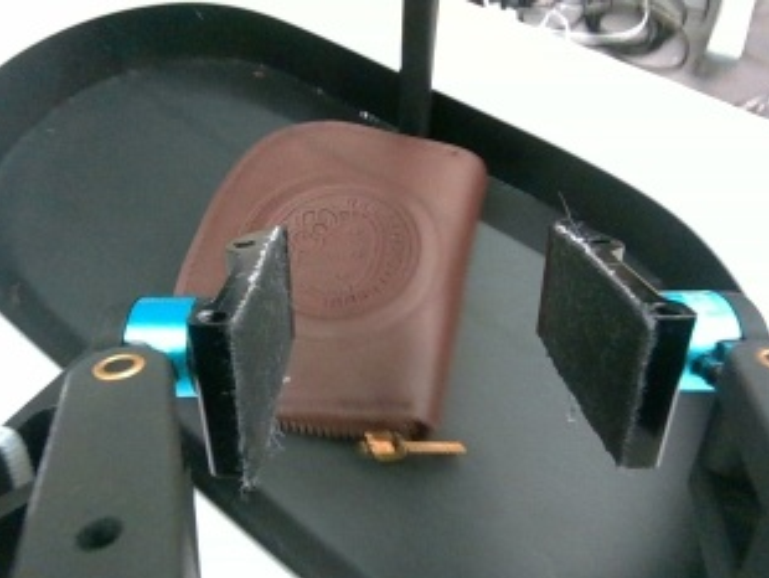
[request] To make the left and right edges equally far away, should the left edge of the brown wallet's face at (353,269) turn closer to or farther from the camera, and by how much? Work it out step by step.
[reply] Normal (right, down, forward): x=-0.04, y=-0.51, z=-0.86
Result: Turn it 6 deg closer to the camera.
